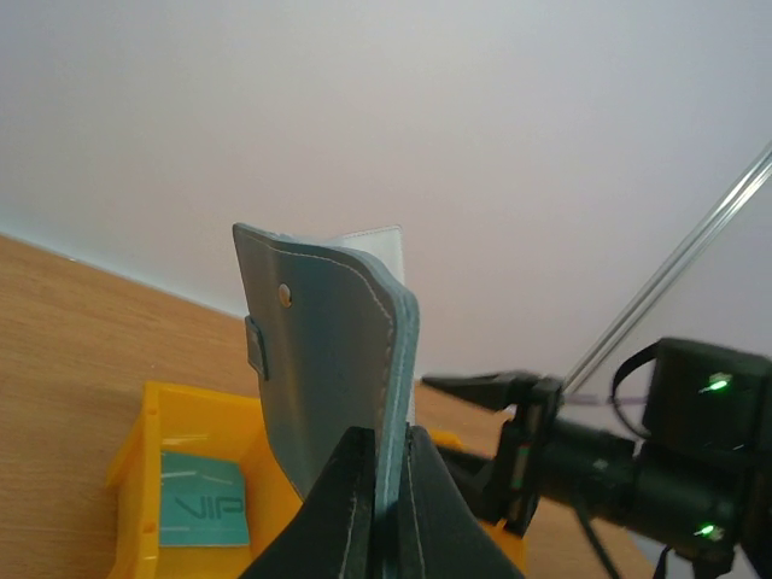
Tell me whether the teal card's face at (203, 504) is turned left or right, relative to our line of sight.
Right
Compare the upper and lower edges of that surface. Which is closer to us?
Lower
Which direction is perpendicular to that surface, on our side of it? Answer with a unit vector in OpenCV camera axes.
[0.55, -0.78, -0.29]
